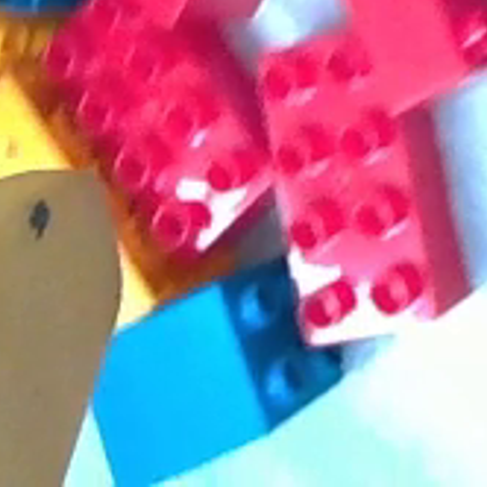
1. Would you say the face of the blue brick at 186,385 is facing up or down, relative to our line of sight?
down
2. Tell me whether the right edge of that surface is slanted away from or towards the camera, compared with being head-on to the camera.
towards
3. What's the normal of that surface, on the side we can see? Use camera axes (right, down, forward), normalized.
x=-0.53, y=0.18, z=-0.83
